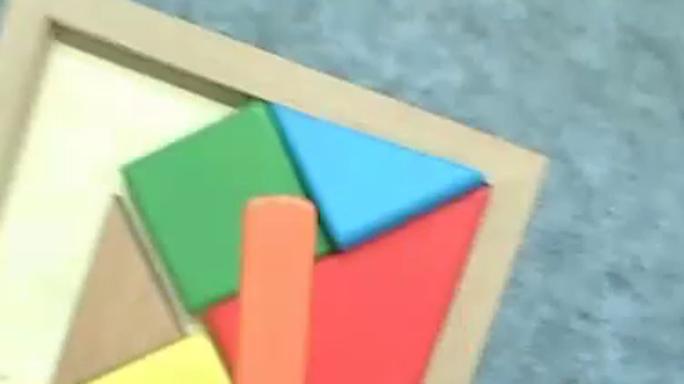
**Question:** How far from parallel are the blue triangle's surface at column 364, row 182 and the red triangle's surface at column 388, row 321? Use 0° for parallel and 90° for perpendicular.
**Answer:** 3°

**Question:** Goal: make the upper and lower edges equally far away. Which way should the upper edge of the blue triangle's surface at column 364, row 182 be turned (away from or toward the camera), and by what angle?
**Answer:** Turn it toward the camera by 6°

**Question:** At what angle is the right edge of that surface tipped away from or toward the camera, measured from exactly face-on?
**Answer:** Away from the camera by 3°

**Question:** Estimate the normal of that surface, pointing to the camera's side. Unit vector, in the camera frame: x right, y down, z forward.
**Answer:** [0.02, -0.09, -1.00]

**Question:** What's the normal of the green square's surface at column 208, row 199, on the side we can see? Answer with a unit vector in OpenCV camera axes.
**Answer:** [-0.01, -0.07, -1.00]

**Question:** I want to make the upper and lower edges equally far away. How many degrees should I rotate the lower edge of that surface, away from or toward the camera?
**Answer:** Turn it away from the camera by 4°

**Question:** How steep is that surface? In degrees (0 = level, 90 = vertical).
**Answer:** 2°

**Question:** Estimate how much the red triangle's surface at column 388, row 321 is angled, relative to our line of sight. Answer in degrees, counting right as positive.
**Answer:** 4

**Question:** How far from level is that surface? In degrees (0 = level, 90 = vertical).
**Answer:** 1°

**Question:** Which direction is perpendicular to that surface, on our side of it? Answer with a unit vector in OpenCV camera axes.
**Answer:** [0.01, -0.04, -1.00]

